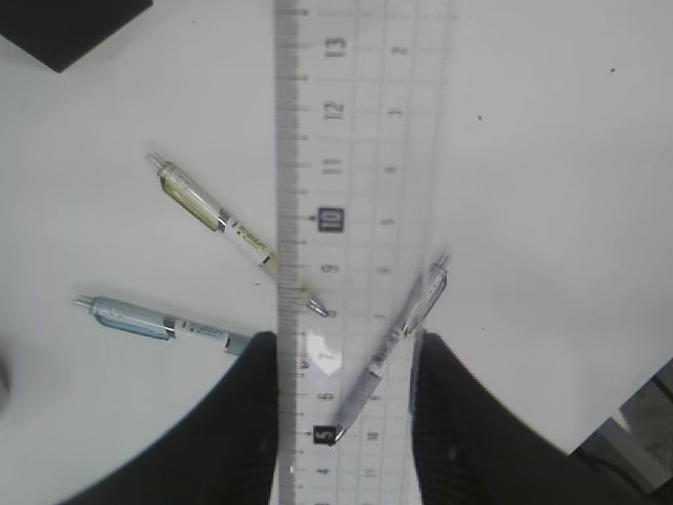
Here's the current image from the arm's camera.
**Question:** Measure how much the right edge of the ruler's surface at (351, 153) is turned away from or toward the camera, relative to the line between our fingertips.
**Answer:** 1° toward the camera

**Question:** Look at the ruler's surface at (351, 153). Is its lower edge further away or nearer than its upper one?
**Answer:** further away

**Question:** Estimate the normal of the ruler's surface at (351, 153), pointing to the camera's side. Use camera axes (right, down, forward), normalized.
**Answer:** [-0.02, 0.34, -0.94]

